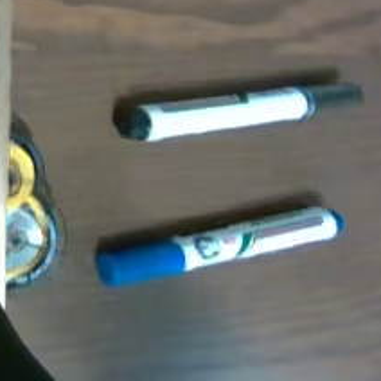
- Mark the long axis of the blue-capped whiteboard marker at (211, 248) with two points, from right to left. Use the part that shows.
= (343, 219) and (98, 274)
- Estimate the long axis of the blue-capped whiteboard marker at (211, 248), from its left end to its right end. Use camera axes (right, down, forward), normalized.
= (0.71, -0.19, 0.68)
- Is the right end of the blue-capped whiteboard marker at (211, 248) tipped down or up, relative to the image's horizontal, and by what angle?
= up by 13 degrees
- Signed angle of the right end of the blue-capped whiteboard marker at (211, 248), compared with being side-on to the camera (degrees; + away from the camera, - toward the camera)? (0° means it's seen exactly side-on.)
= 44
